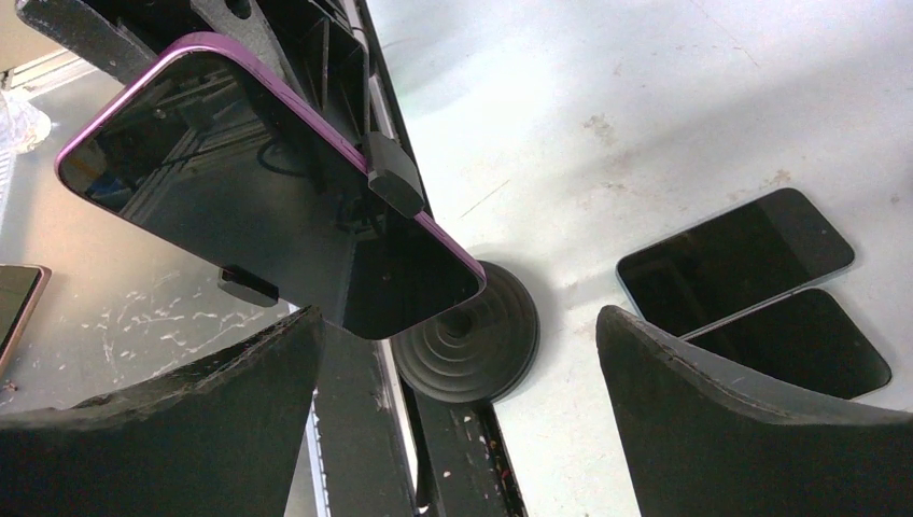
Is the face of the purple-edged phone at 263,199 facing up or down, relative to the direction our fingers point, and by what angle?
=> Up by 1°.
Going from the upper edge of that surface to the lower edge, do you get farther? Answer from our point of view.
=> Yes.
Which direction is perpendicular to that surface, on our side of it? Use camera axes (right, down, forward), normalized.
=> x=0.13, y=0.75, z=-0.65
